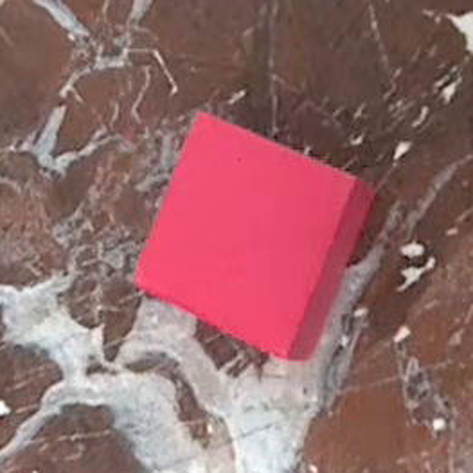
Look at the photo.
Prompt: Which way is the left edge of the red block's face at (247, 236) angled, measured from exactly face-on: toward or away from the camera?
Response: away

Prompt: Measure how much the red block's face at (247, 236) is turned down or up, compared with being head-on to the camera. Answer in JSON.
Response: {"direction": "up", "degrees": 6}

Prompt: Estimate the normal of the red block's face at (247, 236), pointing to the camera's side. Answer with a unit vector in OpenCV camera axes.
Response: x=-0.35, y=-0.10, z=-0.93

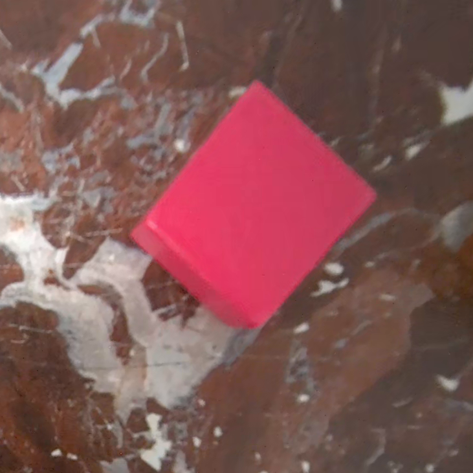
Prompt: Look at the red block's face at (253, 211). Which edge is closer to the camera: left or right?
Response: left

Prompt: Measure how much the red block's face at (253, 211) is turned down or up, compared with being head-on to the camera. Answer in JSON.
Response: {"direction": "up", "degrees": 10}

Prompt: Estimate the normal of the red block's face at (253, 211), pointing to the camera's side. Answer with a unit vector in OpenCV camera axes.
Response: x=0.38, y=-0.12, z=-0.92

